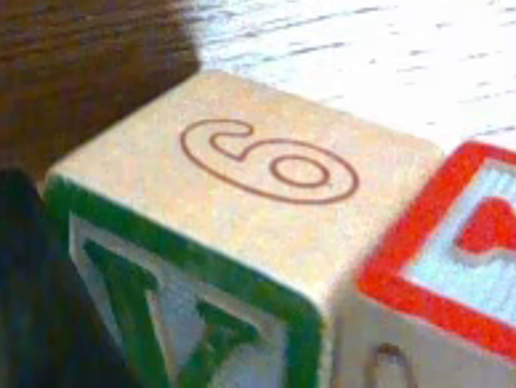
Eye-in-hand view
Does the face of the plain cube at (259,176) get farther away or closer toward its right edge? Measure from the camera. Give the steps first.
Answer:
Normal (right, down, forward): (0.09, -0.83, -0.56)
Result: Farther away
